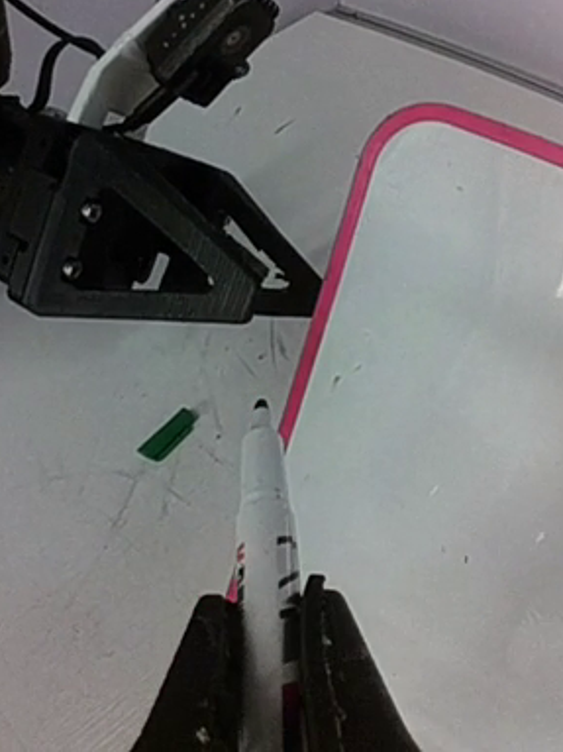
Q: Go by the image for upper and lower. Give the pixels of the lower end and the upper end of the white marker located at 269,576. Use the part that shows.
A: 273,751 and 265,401
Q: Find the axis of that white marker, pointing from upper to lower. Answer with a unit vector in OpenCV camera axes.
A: x=0.03, y=0.51, z=-0.86
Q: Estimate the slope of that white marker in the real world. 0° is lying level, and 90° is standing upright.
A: 24 deg
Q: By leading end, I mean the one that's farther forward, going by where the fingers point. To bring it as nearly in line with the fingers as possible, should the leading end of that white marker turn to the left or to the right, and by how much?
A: Turn it 1 deg right
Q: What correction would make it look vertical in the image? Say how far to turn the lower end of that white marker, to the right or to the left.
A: Turn it 1 deg left
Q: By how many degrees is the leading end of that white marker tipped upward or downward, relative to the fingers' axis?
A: 4 deg down
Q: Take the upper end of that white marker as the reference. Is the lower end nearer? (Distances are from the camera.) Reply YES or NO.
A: YES
